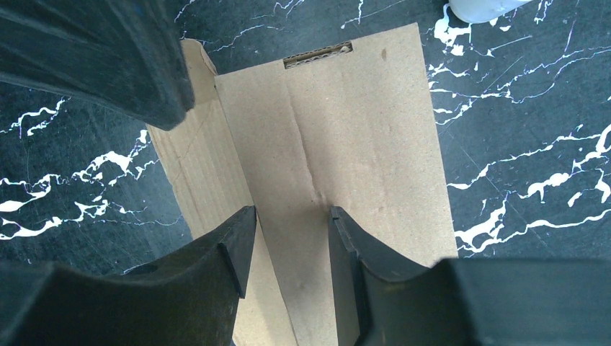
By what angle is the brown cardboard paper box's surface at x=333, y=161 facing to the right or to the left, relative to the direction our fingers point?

to the right by 4 deg

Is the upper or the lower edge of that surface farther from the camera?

the lower edge

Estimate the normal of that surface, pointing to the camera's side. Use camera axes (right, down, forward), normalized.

(0.06, 0.21, -0.98)

